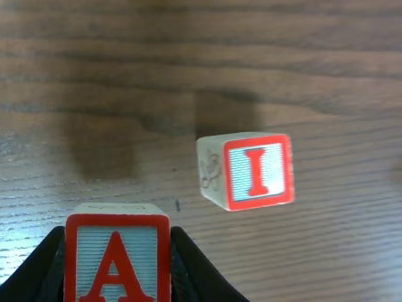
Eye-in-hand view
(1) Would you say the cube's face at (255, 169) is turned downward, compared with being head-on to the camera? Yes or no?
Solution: Yes.
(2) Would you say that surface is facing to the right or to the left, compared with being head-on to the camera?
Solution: Right.
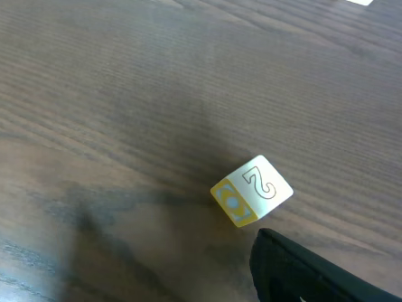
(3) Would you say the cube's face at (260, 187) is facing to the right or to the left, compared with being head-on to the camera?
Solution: Right.
